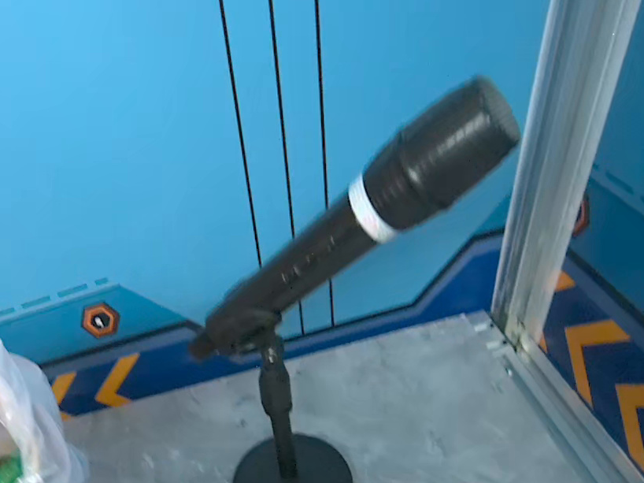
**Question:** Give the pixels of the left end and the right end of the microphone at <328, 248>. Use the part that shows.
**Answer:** <193, 358> and <506, 101>

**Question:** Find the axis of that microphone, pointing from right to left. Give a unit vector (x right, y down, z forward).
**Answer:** [-0.71, 0.54, 0.45]

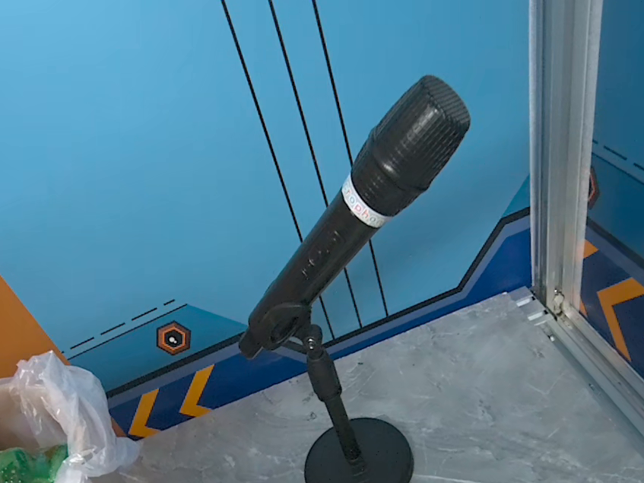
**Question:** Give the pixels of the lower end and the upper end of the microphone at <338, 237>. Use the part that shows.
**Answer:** <246, 357> and <452, 90>

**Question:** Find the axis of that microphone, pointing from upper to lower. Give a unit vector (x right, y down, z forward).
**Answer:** [-0.54, 0.65, 0.53]

